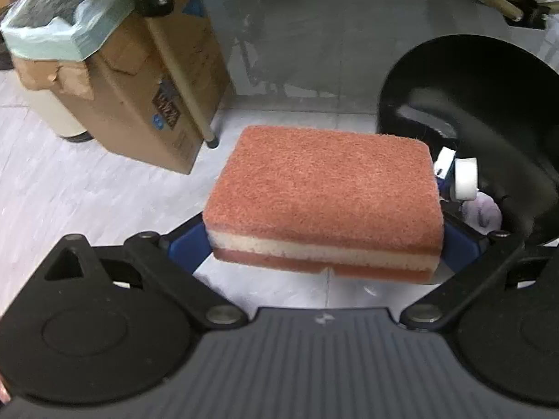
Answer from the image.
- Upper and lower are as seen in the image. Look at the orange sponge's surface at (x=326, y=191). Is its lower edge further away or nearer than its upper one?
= Nearer
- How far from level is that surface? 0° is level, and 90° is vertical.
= 21°
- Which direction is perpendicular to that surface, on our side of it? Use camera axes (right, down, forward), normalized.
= [-0.08, -0.63, -0.77]
